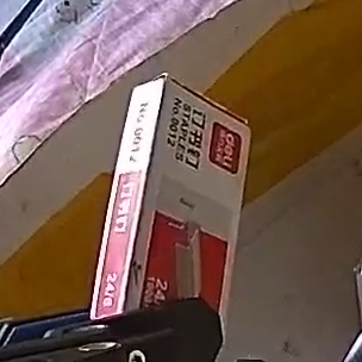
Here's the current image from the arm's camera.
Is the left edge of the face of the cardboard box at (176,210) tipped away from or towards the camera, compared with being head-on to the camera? Towards.
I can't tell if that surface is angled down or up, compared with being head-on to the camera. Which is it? Up.
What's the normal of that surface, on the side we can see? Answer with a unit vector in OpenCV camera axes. (0.67, -0.13, -0.73)
